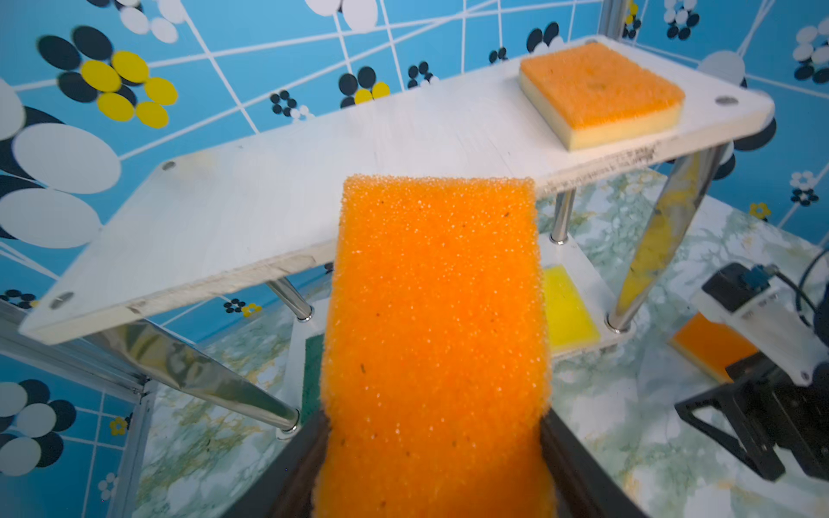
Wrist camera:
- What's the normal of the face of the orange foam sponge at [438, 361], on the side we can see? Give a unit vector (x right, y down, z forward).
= x=-0.04, y=-0.28, z=-0.96
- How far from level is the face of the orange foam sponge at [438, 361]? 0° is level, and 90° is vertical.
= 27 degrees
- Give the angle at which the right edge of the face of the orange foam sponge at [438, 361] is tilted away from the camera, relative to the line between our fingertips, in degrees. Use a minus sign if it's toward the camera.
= 0
